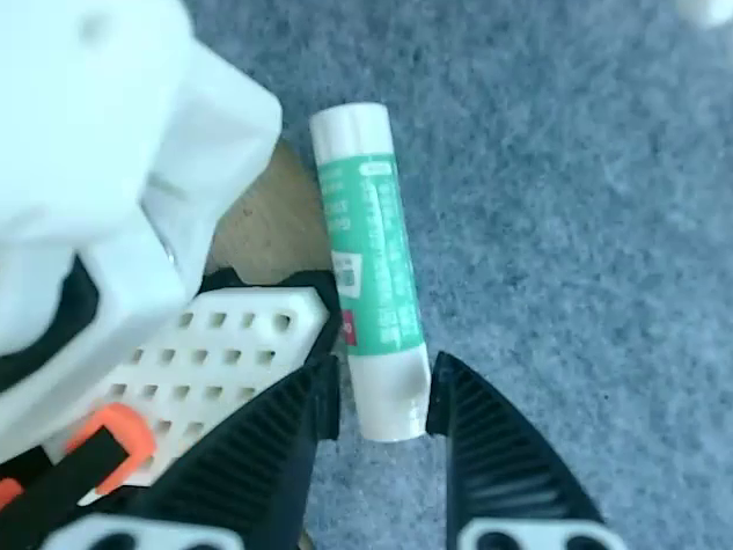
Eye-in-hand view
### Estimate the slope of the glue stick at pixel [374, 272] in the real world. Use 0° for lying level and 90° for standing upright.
0°

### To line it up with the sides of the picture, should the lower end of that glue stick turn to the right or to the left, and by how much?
turn it left by 10°

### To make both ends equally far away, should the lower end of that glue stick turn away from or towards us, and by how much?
turn it towards us by 3°

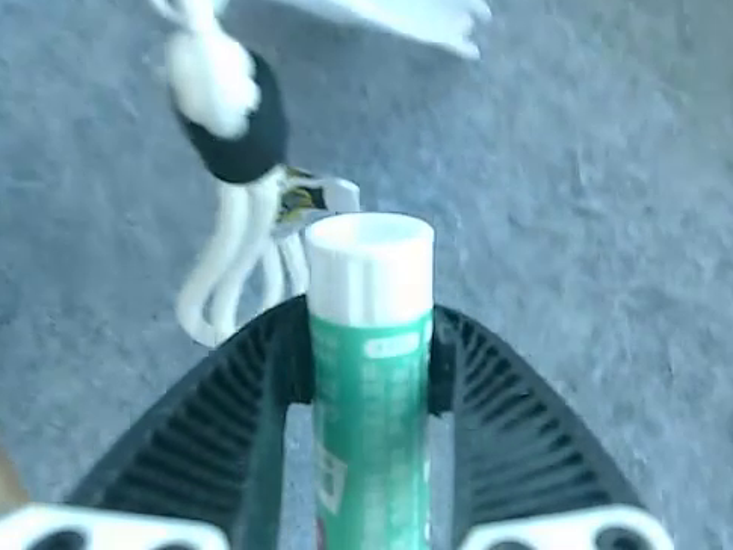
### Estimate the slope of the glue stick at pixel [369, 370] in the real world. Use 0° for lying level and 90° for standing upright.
33°

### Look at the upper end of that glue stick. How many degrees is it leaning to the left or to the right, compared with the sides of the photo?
right by 1°

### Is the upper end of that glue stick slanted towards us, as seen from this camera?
yes

